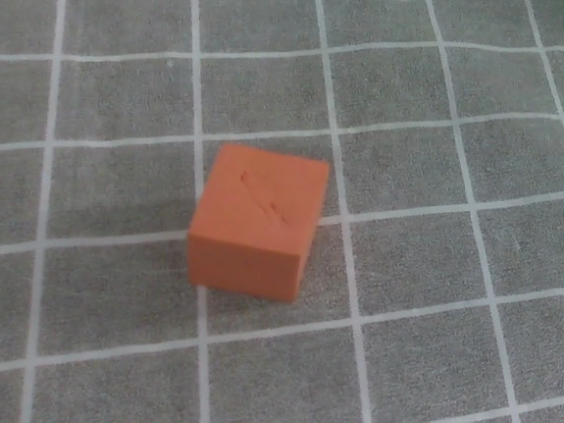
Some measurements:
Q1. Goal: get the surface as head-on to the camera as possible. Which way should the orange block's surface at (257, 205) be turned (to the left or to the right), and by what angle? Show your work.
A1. Normal (right, down, forward): [0.09, -0.50, -0.86]
Result: Turn it left by 5°.

